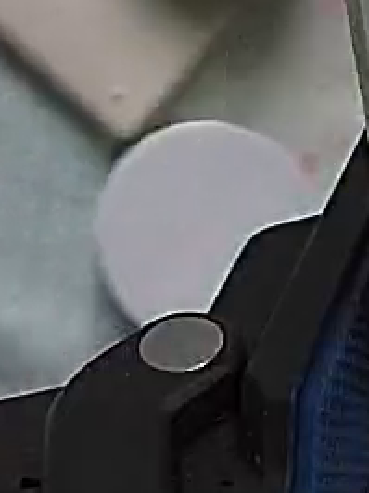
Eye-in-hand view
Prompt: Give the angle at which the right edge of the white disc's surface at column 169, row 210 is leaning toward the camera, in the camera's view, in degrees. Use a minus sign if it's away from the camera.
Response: -3

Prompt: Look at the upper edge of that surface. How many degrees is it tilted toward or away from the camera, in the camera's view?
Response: Toward the camera by 5 degrees.

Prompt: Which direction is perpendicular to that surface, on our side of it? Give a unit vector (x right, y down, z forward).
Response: x=0.06, y=0.11, z=-0.99

